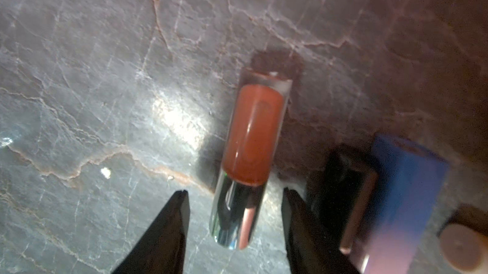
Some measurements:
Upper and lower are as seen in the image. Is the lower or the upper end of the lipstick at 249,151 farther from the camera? The lower end.
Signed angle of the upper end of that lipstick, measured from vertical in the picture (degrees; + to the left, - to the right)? -14
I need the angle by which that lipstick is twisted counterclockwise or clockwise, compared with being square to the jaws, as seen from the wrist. Clockwise by 14°.
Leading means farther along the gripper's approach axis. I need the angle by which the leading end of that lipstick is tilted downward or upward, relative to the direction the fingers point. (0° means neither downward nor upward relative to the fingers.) Upward by 71°.
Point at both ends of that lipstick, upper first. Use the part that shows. 268,72 and 226,247
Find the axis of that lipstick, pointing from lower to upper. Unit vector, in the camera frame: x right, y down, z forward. x=0.24, y=-0.92, z=-0.32
